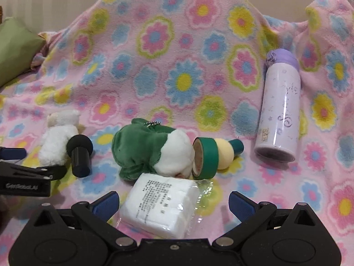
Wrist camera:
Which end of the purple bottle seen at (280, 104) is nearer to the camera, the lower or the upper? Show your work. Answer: Ends: upper (282, 48); lower (271, 160)
Axis, lower to upper (right, down, forward): (0.33, -0.92, 0.23)
Result: lower
